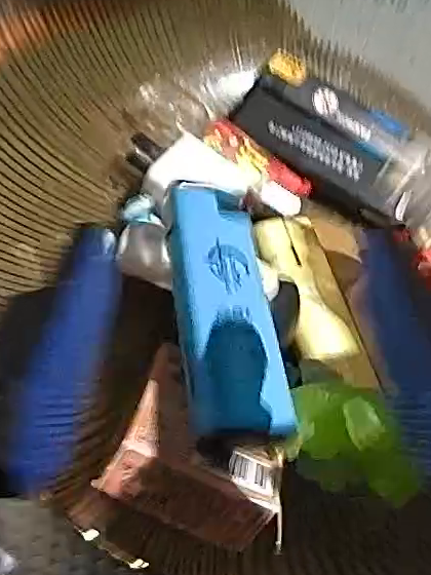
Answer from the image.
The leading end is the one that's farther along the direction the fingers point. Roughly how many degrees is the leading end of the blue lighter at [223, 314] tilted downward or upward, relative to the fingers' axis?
up by 23 degrees
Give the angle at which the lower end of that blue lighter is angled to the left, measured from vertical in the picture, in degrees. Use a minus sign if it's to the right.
-10
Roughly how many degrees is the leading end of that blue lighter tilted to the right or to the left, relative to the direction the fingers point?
left by 9 degrees
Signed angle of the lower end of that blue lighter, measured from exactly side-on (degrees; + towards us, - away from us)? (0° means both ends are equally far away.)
32
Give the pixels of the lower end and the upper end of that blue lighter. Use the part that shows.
[247, 447] and [200, 180]
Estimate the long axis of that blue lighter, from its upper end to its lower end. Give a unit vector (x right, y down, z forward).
x=0.14, y=0.83, z=-0.54
